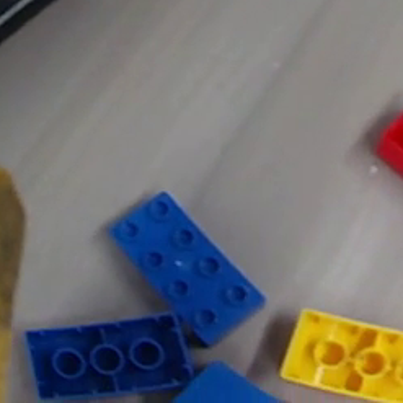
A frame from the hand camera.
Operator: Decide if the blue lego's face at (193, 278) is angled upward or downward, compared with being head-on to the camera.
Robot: Up.
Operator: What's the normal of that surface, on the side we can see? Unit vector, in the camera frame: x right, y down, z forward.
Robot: [-0.06, -0.37, -0.93]
